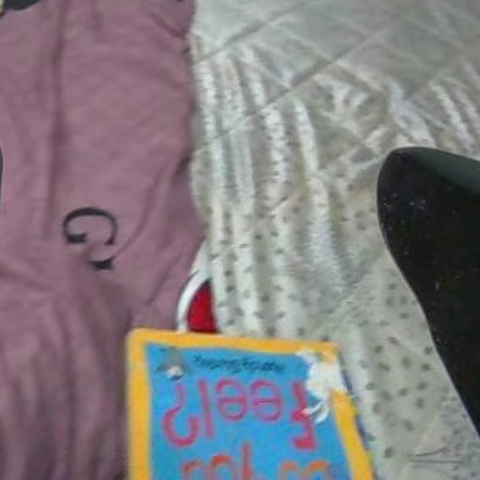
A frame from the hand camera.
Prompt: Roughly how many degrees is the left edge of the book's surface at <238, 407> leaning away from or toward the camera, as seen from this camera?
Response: 24 degrees toward.

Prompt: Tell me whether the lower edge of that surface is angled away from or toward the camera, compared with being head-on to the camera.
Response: Toward.

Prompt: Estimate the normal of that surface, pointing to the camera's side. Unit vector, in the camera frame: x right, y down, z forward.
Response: [0.37, -0.55, -0.75]

